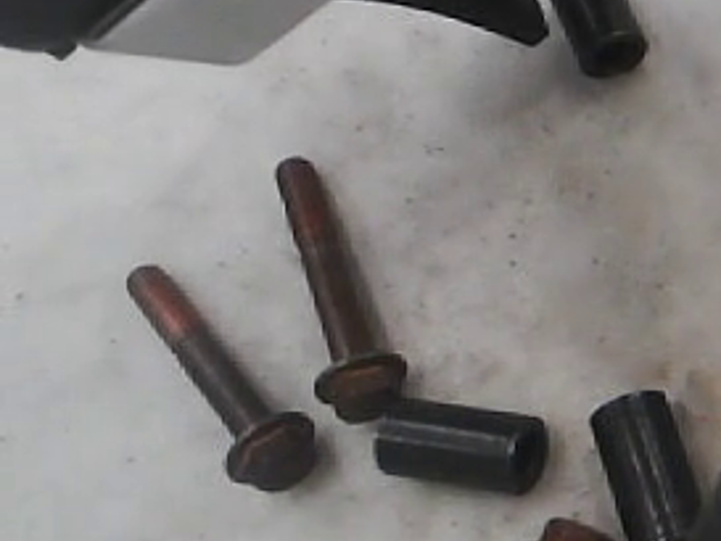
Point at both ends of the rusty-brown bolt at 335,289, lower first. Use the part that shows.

375,419 and 293,158

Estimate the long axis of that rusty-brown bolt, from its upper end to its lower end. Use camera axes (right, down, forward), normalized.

[0.25, 0.78, -0.58]

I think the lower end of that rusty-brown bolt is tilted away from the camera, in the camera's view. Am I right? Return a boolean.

False

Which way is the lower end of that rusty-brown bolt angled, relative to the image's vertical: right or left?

Right.

